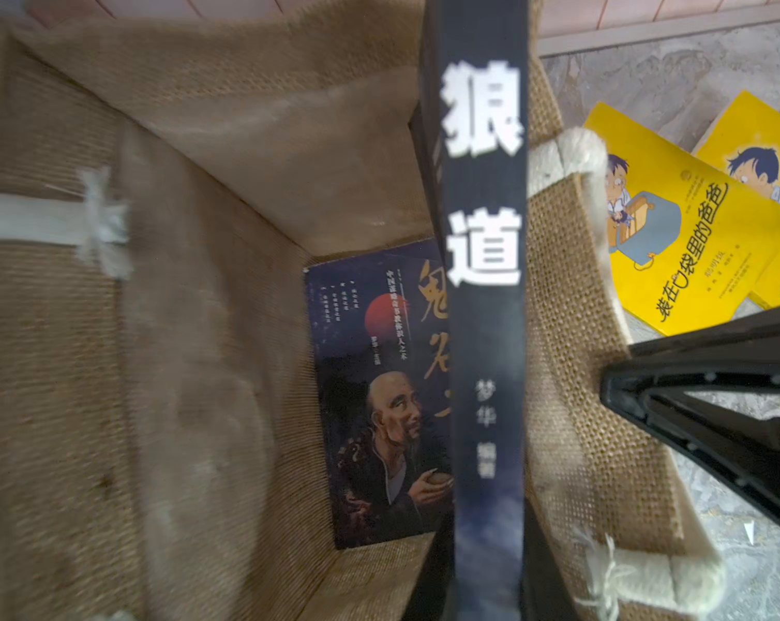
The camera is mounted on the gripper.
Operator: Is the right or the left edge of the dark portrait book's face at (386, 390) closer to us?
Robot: the right edge
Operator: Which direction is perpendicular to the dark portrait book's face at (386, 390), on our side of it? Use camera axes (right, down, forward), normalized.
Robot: [-0.26, -0.11, -0.96]
